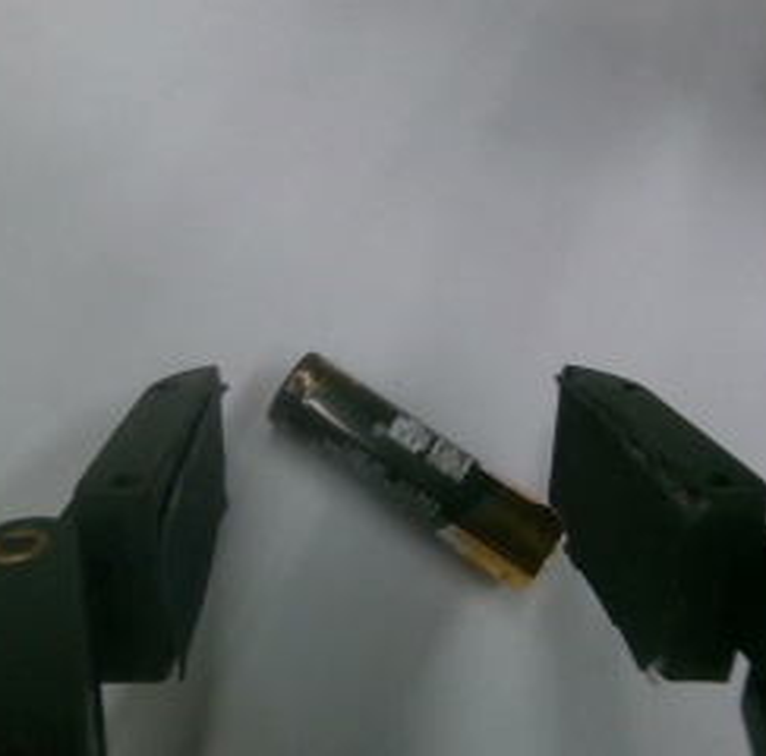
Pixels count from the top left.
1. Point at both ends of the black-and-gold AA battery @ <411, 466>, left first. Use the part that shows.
<286, 378> and <545, 560>
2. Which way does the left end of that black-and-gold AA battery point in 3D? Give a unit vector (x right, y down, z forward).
x=-0.82, y=-0.56, z=0.08
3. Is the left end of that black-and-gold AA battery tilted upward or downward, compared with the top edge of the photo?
upward
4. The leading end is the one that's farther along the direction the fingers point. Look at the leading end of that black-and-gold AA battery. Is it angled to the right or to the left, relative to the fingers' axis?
to the left
